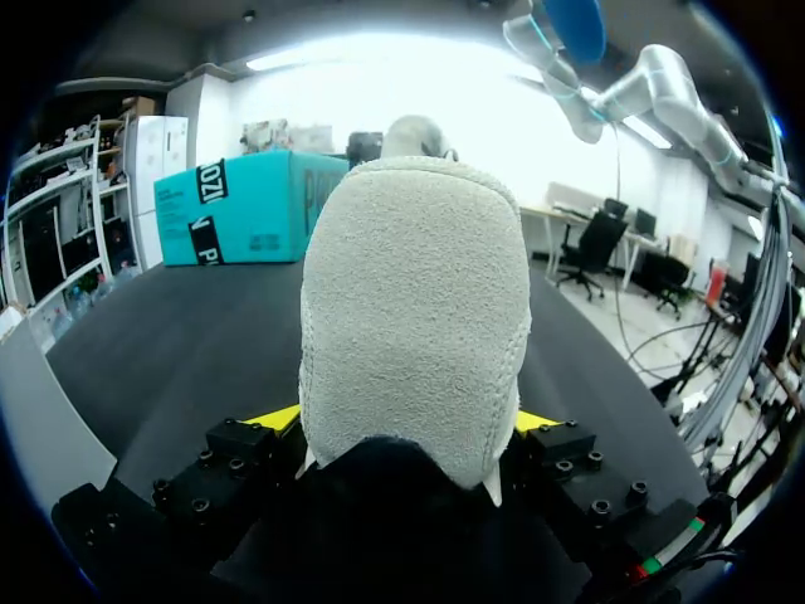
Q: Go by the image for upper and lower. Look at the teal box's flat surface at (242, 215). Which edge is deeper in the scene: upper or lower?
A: lower
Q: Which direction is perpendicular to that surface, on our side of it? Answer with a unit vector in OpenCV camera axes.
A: x=0.02, y=0.47, z=-0.88
